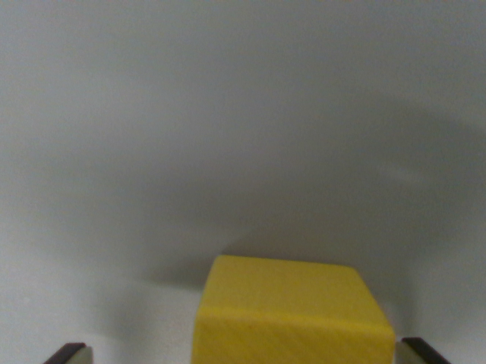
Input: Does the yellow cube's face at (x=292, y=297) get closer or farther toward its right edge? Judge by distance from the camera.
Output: Farther
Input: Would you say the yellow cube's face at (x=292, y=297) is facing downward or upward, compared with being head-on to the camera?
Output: Up
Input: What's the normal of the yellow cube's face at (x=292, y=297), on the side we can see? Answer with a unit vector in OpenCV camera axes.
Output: (0.09, -0.98, -0.15)
